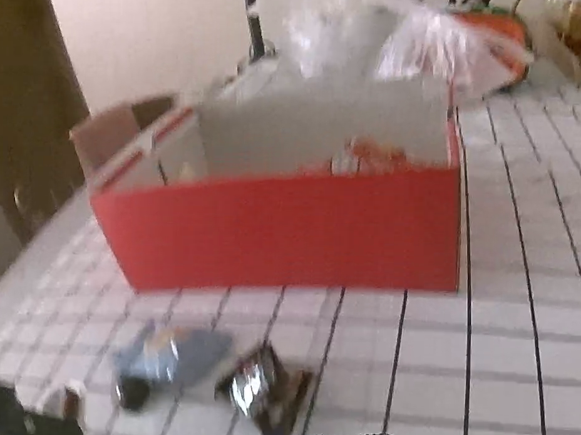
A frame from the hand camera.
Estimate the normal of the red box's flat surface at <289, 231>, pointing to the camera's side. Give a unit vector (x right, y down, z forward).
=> x=-0.23, y=0.60, z=-0.76
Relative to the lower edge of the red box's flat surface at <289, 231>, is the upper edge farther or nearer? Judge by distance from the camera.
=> nearer
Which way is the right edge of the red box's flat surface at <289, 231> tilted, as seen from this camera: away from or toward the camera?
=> toward
